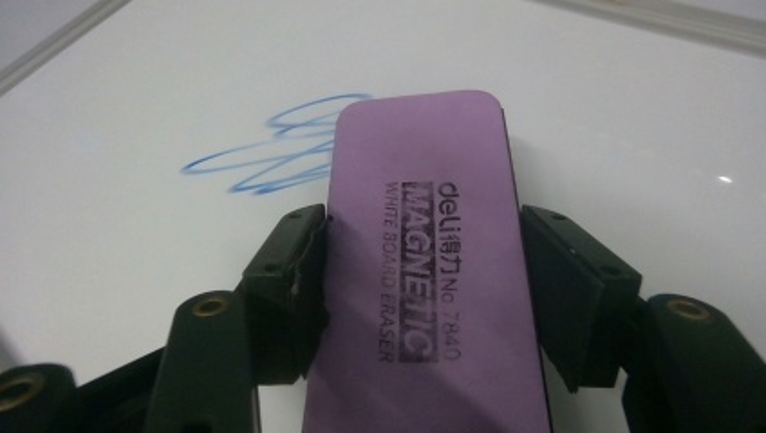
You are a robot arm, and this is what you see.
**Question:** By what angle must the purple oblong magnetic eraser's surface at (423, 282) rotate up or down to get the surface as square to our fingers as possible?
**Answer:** turn it down by 43 deg

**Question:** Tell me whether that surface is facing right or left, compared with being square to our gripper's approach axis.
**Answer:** left

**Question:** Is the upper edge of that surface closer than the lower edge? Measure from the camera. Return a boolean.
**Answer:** false

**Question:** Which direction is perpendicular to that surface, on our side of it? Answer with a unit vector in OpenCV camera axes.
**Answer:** (-0.16, -0.42, -0.89)

